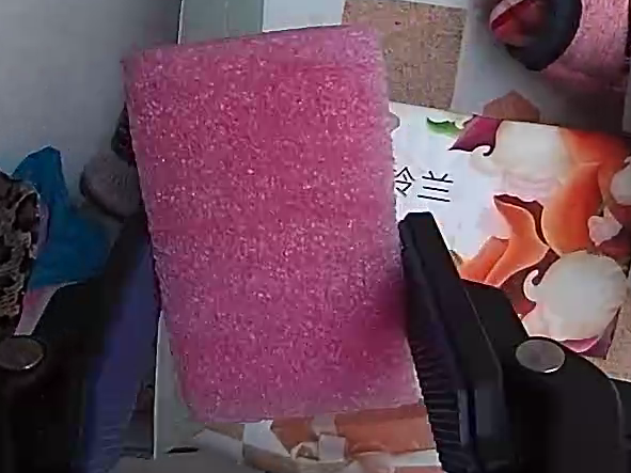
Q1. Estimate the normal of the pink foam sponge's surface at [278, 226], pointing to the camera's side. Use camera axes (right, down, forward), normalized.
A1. x=-0.01, y=0.29, z=-0.96

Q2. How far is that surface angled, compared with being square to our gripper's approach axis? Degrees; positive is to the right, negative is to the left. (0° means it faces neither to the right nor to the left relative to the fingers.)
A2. -4

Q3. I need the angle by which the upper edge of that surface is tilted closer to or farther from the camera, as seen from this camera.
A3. 16 deg closer to the camera.

